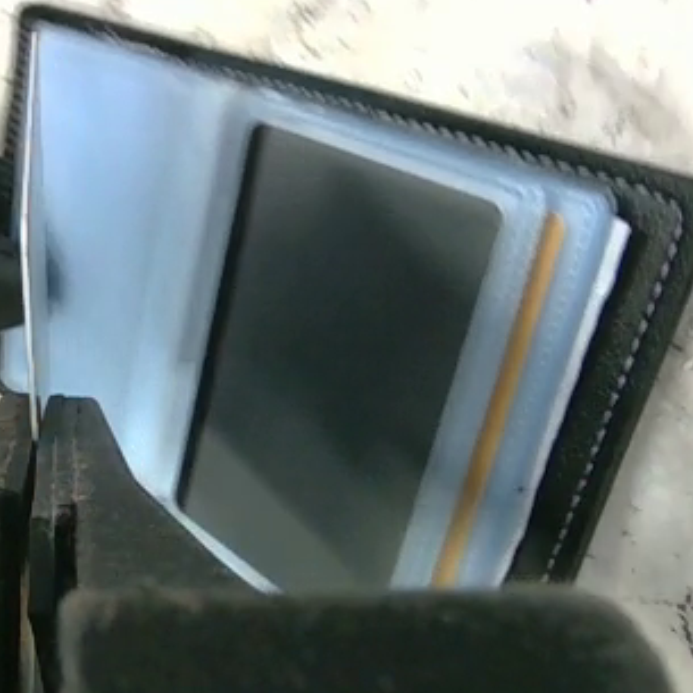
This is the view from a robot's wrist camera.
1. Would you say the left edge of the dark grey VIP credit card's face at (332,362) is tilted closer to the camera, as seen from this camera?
No
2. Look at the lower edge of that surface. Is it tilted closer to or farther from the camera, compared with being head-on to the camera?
Farther from the camera
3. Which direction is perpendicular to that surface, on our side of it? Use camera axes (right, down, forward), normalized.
x=-0.60, y=0.16, z=-0.79
